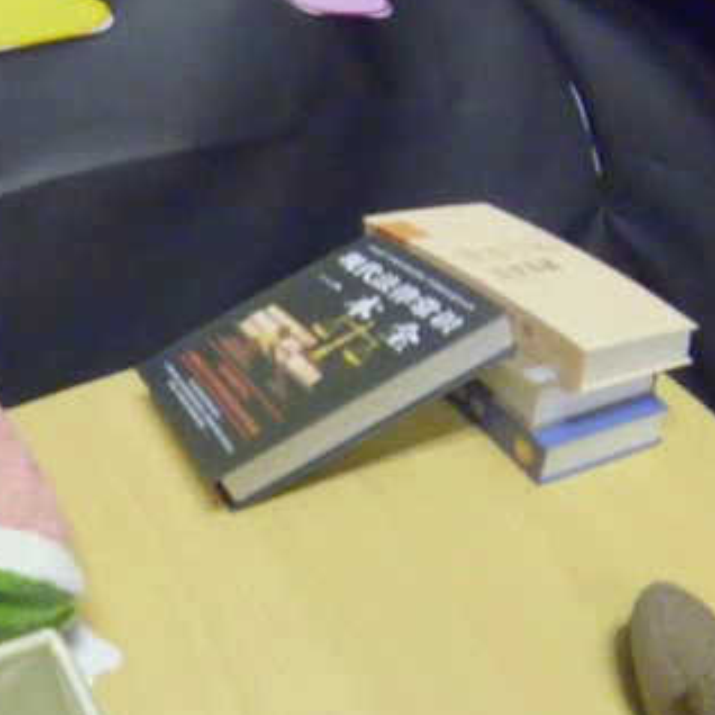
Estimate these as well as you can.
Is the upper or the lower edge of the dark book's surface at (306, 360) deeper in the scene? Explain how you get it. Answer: Normal (right, down, forward): [-0.26, -0.70, -0.66]
Result: upper
